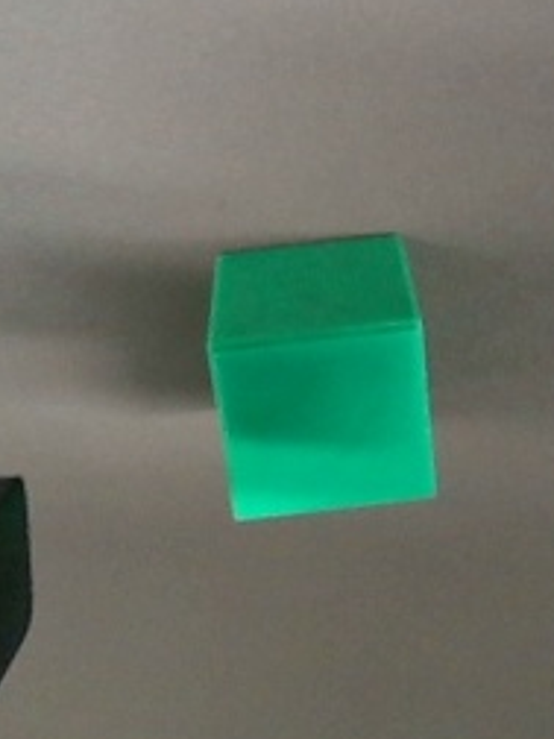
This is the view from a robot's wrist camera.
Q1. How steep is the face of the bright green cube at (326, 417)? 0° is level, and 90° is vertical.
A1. 2 degrees

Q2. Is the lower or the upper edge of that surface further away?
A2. the lower edge

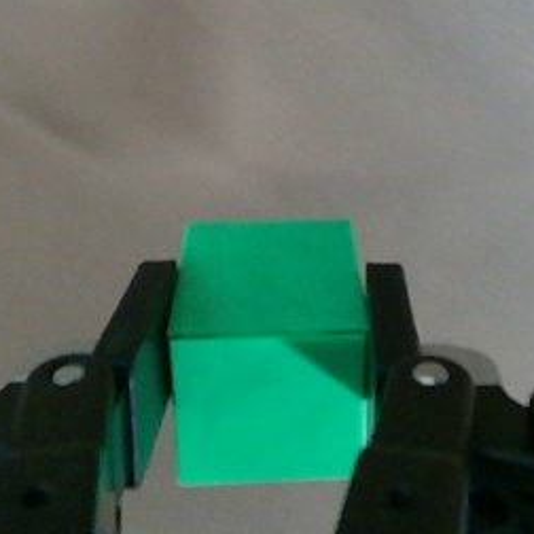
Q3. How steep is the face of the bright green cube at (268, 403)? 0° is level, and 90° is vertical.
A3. 13 degrees

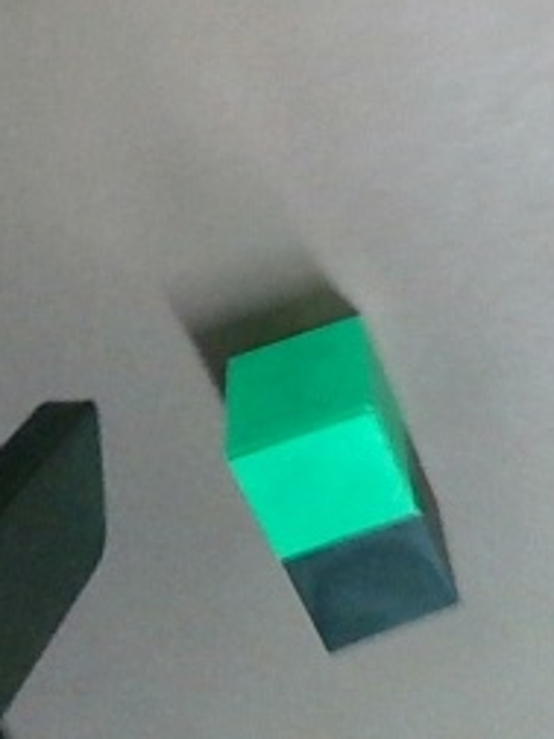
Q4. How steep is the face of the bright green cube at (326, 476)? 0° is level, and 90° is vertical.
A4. 1 degree

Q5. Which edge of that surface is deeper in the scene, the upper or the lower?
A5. the lower edge

